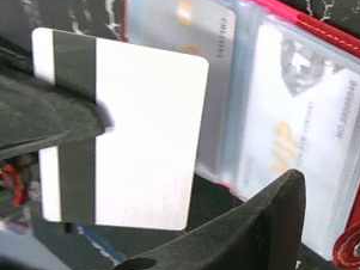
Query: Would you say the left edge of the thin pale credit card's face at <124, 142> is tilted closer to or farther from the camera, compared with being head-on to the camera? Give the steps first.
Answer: Normal (right, down, forward): (-0.14, 0.53, -0.84)
Result: farther
